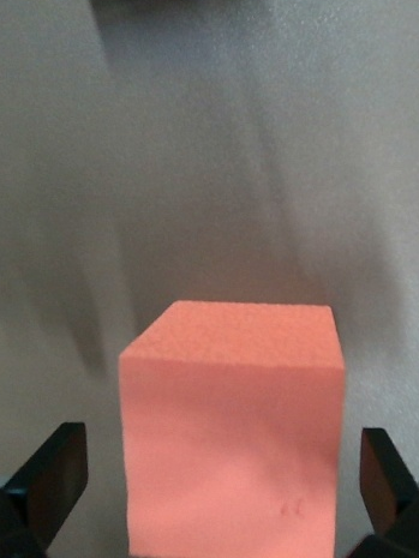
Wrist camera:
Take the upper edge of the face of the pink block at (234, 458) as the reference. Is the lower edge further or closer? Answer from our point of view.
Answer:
Further
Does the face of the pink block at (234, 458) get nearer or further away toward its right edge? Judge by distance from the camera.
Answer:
Nearer
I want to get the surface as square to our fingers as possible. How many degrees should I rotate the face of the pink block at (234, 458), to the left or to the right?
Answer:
Turn it 6 degrees to the right
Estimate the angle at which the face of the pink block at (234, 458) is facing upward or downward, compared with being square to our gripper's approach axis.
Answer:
5 degrees downward
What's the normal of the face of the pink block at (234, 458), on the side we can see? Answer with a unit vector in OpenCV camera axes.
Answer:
[-0.20, 0.18, -0.96]
